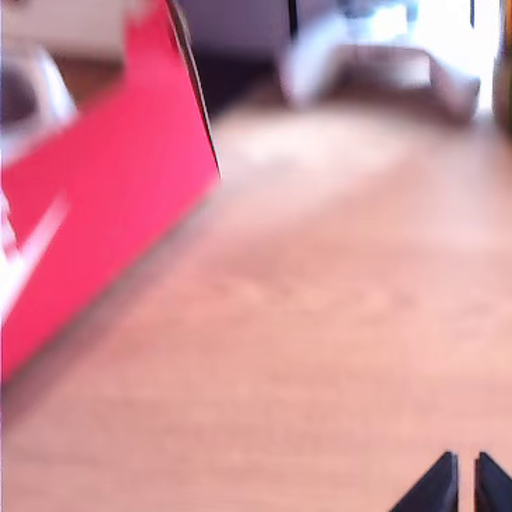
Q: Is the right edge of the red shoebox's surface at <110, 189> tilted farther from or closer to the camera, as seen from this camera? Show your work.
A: Normal (right, down, forward): x=0.86, y=0.16, z=-0.48
Result: Farther from the camera
